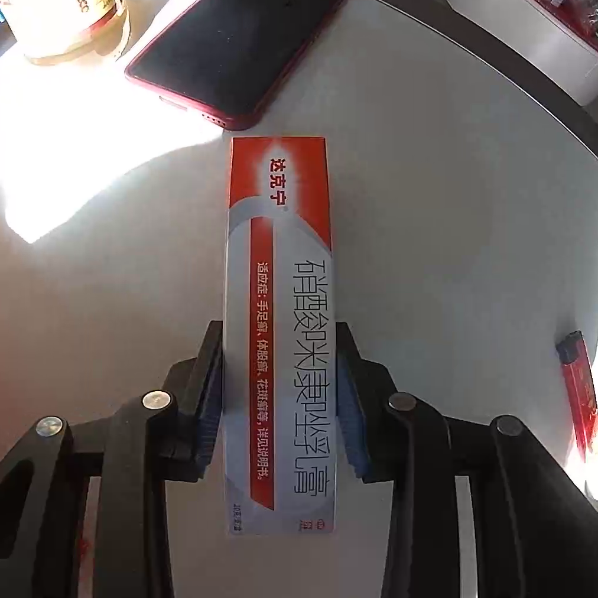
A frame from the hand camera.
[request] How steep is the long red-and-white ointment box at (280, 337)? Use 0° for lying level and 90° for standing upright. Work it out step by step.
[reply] Ends: upper (278, 136); lower (281, 535)
Axis, lower to upper (right, down, forward): x=-0.02, y=-0.99, z=0.12
Up: x=0.16, y=-0.17, z=-0.97
Result: 3°.
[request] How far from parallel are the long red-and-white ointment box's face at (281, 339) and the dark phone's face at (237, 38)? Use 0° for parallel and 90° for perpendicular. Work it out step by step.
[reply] Normal (right, down, forward): x=0.07, y=-0.12, z=-0.99
Other normal: x=0.17, y=-0.16, z=-0.97
Result: 6°.
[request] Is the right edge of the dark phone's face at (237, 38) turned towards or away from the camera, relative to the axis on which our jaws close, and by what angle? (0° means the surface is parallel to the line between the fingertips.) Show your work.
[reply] Normal (right, down, forward): x=0.17, y=-0.16, z=-0.97
Line between the fingertips: x=1.00, y=0.00, z=0.08
Result: Away by 5°.
